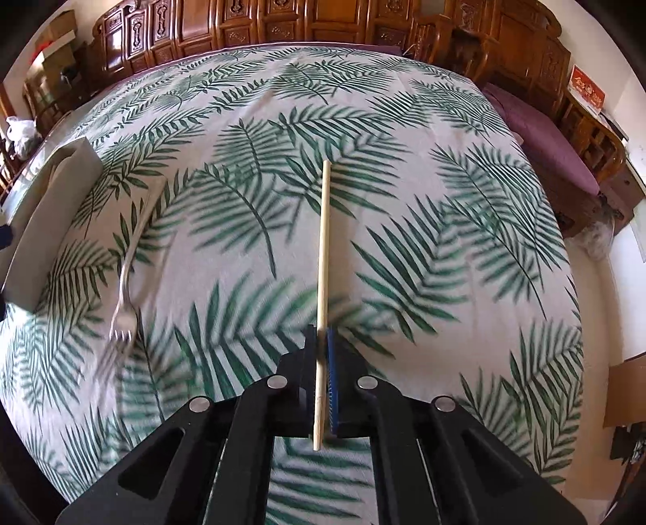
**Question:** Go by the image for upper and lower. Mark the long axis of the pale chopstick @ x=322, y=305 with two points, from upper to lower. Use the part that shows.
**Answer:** x=325, y=159 and x=320, y=450

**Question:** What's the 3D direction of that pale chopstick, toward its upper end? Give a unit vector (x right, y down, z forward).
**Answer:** [0.02, -0.88, 0.48]

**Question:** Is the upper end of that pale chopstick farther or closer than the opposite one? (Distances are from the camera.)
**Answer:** Farther

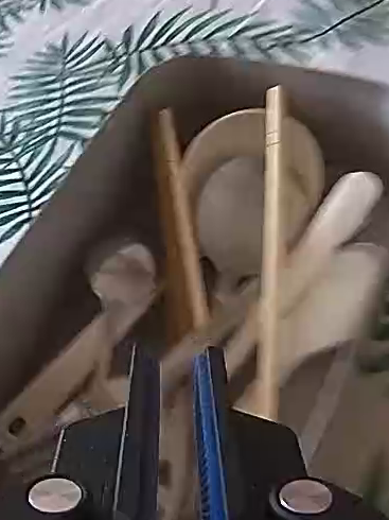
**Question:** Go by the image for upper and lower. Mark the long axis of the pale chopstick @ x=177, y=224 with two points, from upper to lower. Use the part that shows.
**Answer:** x=161, y=110 and x=192, y=339

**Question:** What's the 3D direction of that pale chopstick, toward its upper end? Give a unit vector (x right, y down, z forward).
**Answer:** [-0.13, -0.89, 0.44]

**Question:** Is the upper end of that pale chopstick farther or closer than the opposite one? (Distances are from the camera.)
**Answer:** Farther

